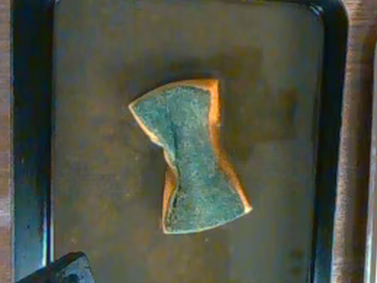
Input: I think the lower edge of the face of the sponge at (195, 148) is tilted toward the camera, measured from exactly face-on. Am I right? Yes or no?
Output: no
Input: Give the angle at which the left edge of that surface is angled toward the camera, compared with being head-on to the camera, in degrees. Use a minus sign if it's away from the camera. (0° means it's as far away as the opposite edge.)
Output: 1
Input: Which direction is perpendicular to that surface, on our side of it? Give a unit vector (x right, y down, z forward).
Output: (0.01, 0.21, -0.98)
